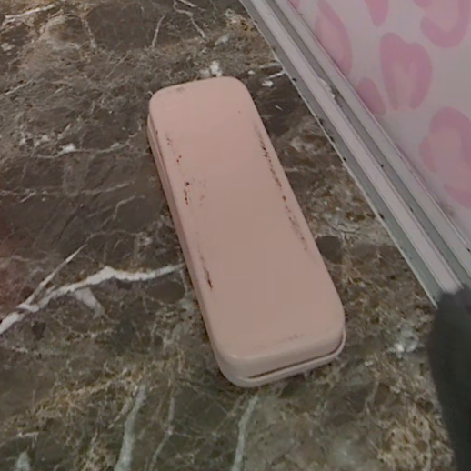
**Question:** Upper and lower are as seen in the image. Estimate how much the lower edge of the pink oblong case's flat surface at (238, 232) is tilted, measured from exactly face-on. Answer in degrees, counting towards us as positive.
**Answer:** 28

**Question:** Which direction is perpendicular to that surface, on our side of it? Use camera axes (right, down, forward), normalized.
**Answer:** x=0.07, y=-0.46, z=-0.88

